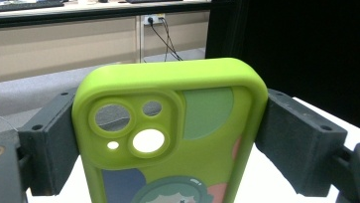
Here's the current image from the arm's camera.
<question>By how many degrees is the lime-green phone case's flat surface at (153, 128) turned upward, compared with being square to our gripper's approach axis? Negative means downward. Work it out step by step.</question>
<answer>Normal (right, down, forward): x=0.25, y=0.48, z=-0.84
Fingers: x=-0.13, y=-0.38, z=0.92
Result: -7</answer>
